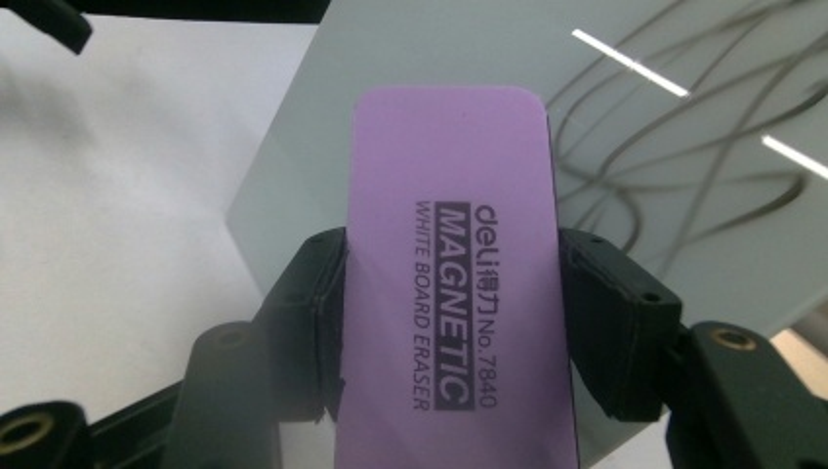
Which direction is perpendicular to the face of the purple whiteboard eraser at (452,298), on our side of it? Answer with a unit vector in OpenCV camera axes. [-0.02, -0.27, -0.96]
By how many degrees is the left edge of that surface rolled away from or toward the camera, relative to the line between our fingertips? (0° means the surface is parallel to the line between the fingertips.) 2° away from the camera
